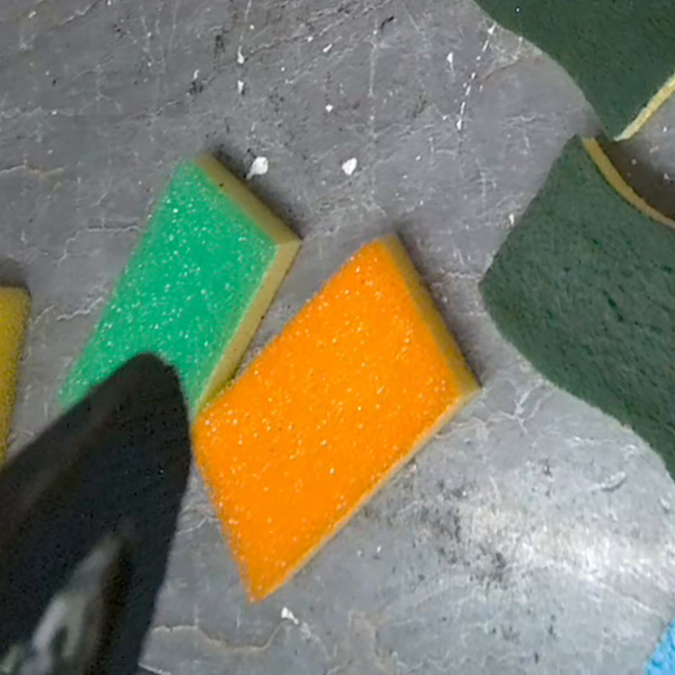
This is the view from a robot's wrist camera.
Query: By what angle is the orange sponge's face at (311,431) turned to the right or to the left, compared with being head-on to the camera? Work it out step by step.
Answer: Normal (right, down, forward): x=-0.62, y=0.12, z=-0.78
Result: Left by 40°
